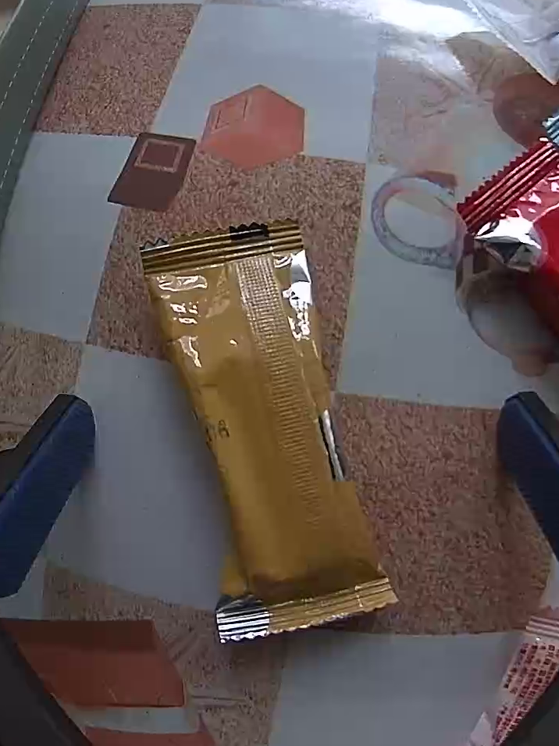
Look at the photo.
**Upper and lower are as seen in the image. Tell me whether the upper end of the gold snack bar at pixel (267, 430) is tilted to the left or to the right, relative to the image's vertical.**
left

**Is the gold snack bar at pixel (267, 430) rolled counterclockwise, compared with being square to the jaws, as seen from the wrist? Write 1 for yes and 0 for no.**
1

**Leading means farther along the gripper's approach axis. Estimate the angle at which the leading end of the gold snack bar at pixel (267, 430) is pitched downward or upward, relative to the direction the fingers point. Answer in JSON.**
{"direction": "up", "degrees": 53}

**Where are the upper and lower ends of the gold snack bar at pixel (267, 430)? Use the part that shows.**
(215, 229) and (327, 626)

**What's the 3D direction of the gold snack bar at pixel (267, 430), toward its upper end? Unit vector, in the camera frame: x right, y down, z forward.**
(-0.27, -0.95, 0.16)

